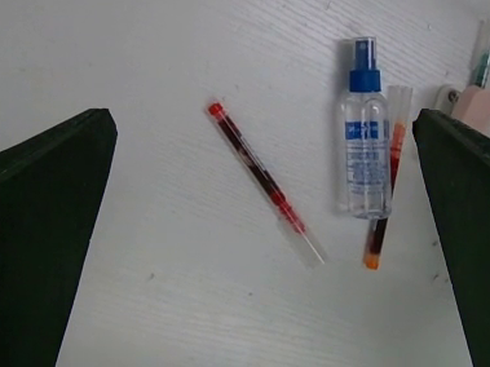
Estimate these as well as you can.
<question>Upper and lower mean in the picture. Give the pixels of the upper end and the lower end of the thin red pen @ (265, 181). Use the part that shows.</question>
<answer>(211, 103) and (321, 263)</answer>
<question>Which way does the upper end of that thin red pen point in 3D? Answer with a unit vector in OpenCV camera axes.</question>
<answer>x=-0.55, y=-0.77, z=-0.32</answer>
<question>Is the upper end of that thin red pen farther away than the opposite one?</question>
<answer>No</answer>
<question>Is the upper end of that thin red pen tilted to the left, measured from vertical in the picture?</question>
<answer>Yes</answer>
